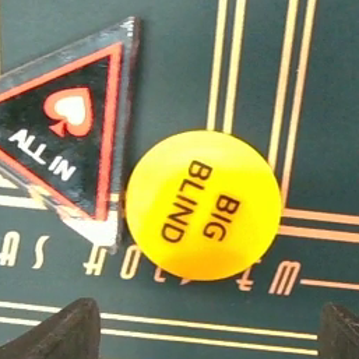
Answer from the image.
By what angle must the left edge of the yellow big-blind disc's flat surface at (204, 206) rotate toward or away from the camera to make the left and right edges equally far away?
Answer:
turn it 3° toward the camera
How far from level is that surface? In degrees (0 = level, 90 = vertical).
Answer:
1°
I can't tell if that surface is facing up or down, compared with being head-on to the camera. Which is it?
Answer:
down
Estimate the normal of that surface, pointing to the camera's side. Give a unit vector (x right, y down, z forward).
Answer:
[-0.09, 0.24, -0.97]
